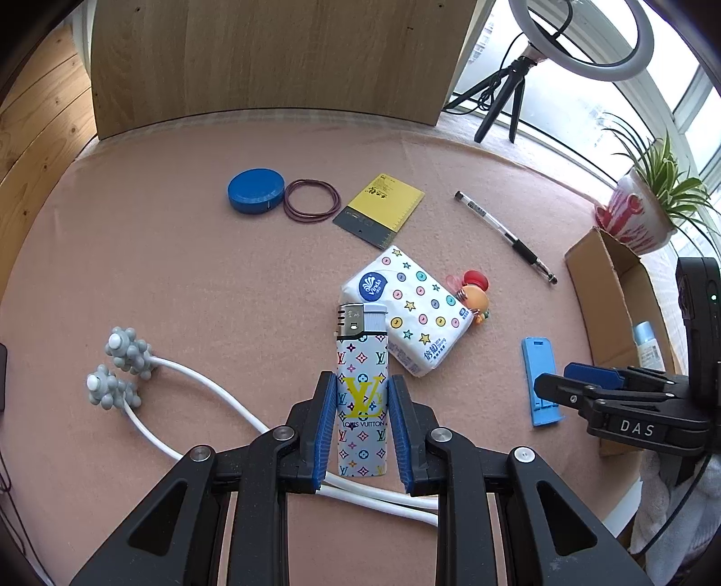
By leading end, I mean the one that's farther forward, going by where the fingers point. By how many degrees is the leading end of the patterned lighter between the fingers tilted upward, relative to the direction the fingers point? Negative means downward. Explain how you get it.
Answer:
Ends: upper x=359, y=303; lower x=363, y=476
Axis, lower to upper (right, down, forward): [-0.02, -0.97, 0.26]
Fingers: [0.00, -0.21, 0.98]
Result: 63
